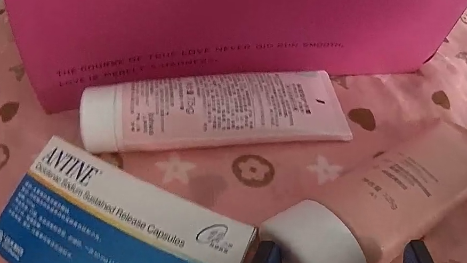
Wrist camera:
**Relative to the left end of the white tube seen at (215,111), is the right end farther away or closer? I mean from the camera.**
Farther away

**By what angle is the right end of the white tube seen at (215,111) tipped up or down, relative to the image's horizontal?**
3° up

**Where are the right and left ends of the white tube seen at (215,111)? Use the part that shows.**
(352,107) and (80,122)

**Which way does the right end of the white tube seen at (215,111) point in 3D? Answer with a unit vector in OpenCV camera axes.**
(0.95, -0.06, 0.30)

